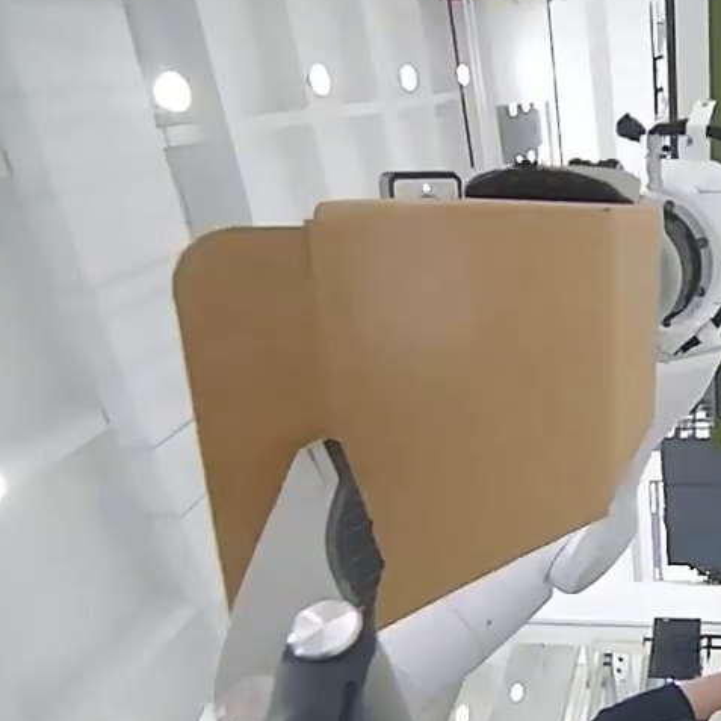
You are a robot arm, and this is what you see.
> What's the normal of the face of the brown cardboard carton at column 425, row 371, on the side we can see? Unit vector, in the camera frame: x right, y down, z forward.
x=0.30, y=0.18, z=-0.94
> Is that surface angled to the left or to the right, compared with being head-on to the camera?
right
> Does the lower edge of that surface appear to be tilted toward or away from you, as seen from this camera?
away
